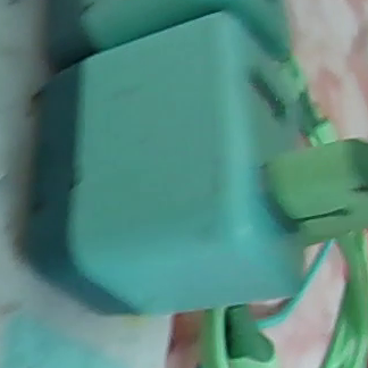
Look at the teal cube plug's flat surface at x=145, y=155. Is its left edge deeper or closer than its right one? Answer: Deeper
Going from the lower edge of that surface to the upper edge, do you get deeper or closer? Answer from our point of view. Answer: Deeper
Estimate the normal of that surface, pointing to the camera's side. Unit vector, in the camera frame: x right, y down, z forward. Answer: [-0.55, -0.42, -0.72]
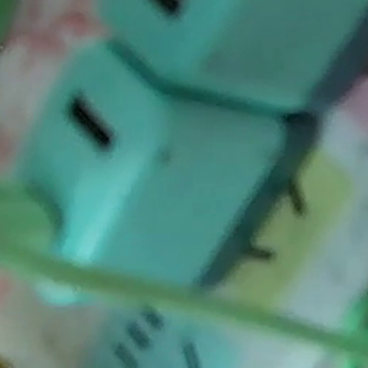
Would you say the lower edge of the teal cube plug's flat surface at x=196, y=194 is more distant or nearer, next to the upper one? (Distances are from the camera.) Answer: More distant
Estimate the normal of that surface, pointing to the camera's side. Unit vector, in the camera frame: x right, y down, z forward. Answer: [0.62, 0.58, -0.53]
